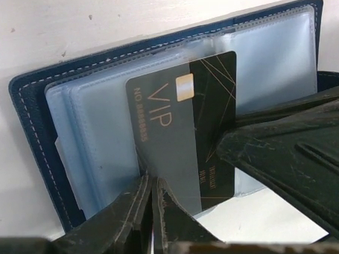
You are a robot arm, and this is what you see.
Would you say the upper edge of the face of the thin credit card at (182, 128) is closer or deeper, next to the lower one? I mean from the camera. closer
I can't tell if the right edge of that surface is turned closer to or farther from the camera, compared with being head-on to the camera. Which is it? farther
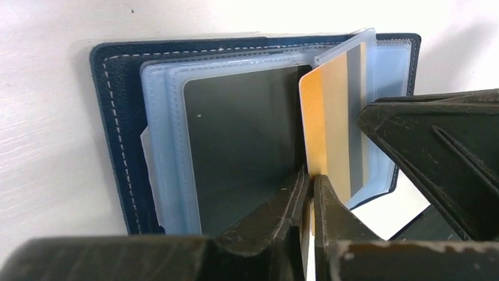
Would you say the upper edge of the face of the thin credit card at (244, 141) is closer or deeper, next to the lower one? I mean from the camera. closer
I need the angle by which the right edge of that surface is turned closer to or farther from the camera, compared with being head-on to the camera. 31° farther
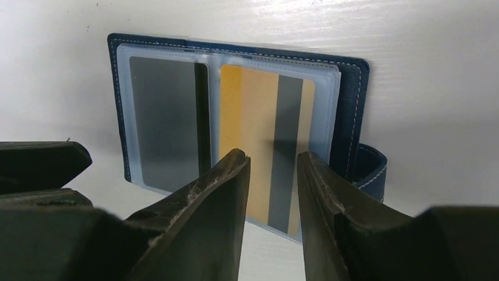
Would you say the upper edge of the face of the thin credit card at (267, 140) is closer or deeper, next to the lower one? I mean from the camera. closer
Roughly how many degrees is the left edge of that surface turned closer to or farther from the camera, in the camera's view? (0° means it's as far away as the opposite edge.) 31° farther
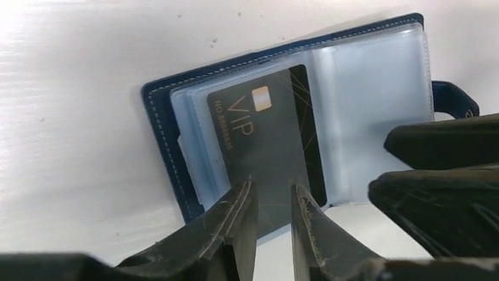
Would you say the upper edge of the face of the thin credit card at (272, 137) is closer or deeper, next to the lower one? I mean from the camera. closer
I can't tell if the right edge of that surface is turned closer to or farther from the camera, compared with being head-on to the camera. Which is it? farther
